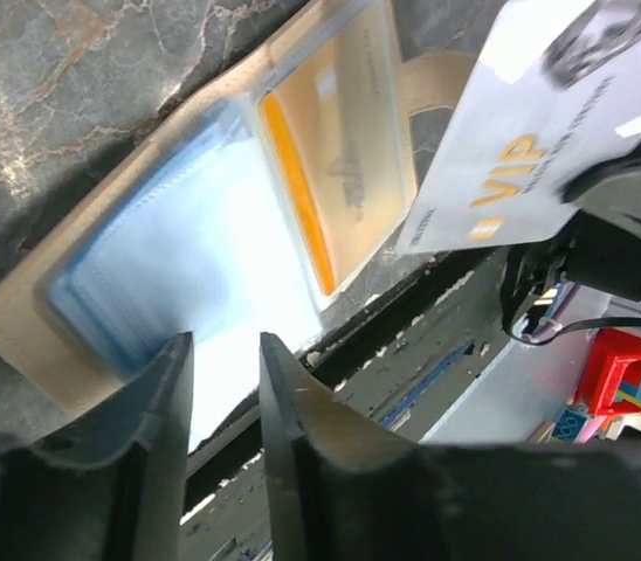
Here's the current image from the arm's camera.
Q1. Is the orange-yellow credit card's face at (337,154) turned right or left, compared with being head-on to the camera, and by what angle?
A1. Right by 55 degrees.

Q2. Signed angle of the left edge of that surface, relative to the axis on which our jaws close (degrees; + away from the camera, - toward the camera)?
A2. -43

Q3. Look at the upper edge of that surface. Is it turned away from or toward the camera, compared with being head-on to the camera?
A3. Toward.

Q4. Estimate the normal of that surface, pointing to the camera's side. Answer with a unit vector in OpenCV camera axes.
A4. [0.79, 0.31, -0.53]

